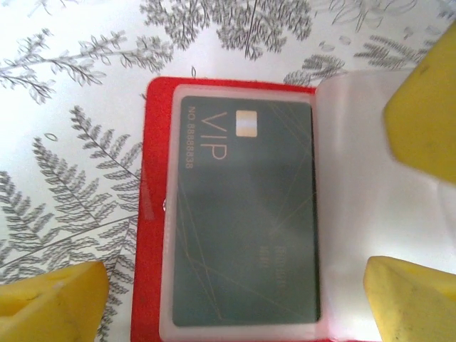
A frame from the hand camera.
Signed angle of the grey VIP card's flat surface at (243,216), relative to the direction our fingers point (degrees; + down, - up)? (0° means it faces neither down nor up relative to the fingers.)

-36

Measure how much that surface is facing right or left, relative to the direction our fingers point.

right by 8 deg

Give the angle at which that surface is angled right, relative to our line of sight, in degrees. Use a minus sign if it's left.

8

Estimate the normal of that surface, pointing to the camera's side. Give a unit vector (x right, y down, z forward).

x=0.08, y=-0.19, z=-0.98

